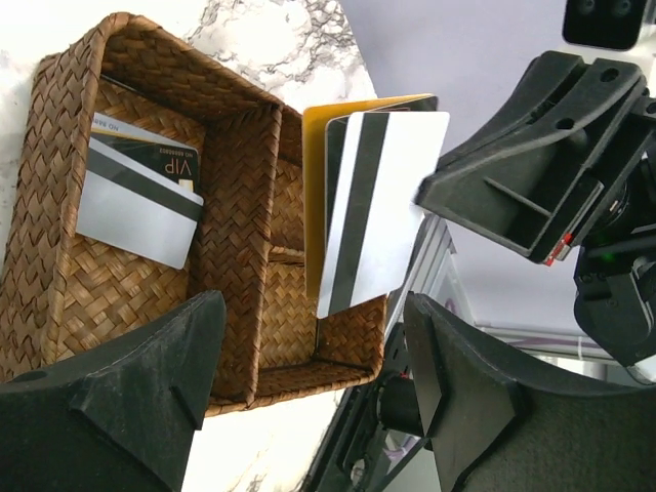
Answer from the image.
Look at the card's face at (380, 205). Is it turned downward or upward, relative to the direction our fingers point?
up
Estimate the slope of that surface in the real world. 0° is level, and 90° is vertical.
29°
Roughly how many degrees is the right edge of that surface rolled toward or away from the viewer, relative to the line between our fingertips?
away by 37°
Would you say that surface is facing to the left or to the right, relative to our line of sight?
right
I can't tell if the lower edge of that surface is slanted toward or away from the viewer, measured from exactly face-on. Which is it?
away
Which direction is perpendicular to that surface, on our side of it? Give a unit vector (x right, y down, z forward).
x=0.60, y=0.45, z=-0.66
